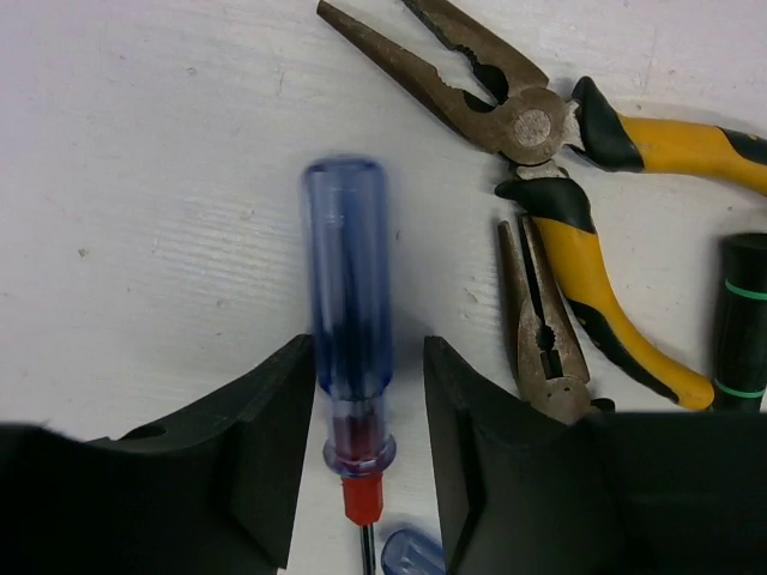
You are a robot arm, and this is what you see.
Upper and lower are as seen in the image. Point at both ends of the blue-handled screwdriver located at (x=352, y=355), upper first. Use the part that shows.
(x=339, y=157) and (x=367, y=574)
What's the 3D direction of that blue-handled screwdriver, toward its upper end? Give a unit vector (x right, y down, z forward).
x=-0.04, y=-0.96, z=-0.28
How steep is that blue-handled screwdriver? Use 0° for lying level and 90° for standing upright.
4°
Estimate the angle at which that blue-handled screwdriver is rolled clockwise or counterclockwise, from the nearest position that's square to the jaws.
counterclockwise by 2°
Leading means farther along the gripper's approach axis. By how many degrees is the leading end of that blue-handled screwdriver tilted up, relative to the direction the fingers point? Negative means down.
56
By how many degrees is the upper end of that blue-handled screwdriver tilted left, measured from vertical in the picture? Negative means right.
4
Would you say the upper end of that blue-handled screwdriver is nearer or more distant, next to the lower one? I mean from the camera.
nearer
